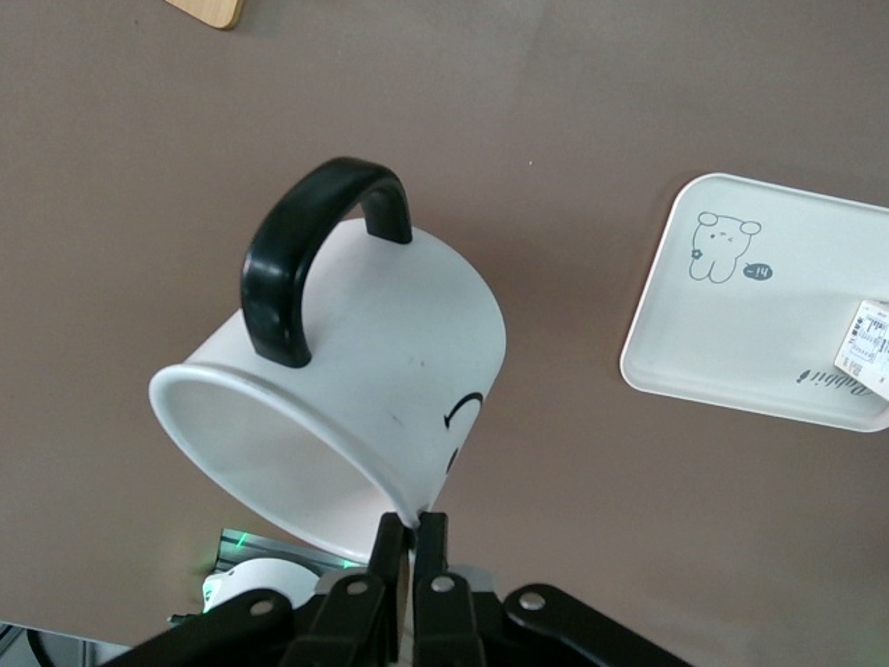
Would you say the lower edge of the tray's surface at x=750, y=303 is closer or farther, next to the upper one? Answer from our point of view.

Farther.

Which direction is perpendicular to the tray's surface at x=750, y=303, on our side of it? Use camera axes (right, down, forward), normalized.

x=-0.03, y=0.39, z=-0.92

